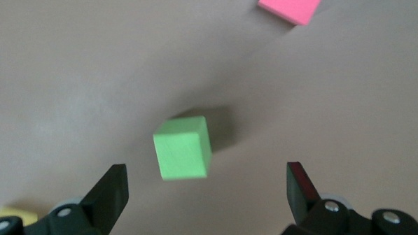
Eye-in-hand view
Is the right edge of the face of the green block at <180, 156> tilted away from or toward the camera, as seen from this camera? toward the camera
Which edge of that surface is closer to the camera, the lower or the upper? the upper edge
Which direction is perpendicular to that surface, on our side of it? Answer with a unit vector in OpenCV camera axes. (-0.13, 0.33, -0.93)
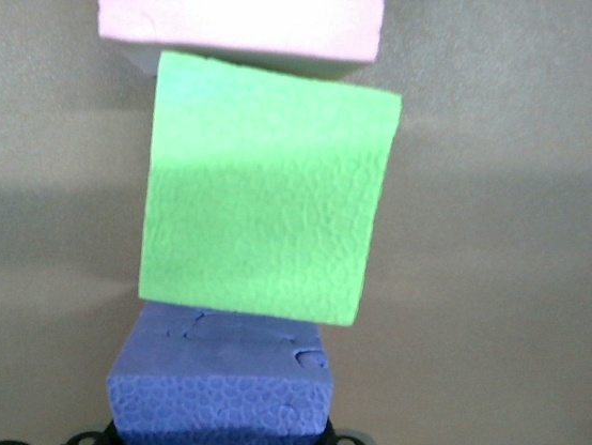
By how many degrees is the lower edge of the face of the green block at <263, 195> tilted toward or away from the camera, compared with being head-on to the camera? 7° away from the camera
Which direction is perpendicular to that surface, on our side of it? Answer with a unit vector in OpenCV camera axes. (0.12, 0.18, -0.98)
